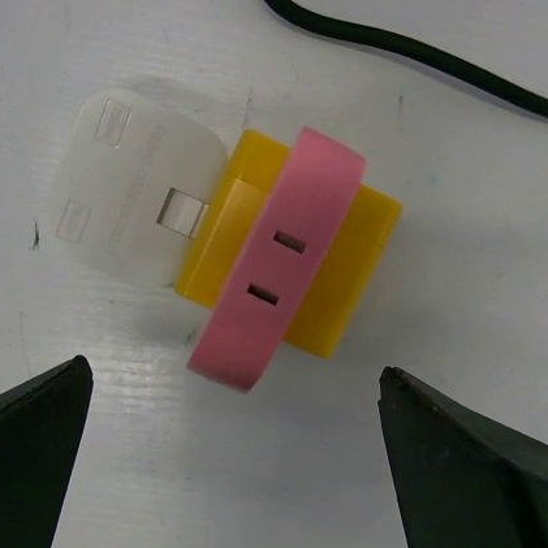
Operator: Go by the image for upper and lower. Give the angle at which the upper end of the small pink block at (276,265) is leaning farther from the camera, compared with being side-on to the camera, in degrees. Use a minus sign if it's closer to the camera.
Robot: -4
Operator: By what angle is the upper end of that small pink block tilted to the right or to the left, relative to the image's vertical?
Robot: right by 27°
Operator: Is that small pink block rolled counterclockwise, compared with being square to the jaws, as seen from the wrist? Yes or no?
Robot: no
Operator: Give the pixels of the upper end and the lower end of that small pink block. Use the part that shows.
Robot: (340,143) and (216,382)
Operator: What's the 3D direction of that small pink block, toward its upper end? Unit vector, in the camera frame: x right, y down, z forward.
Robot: [0.46, -0.88, -0.08]
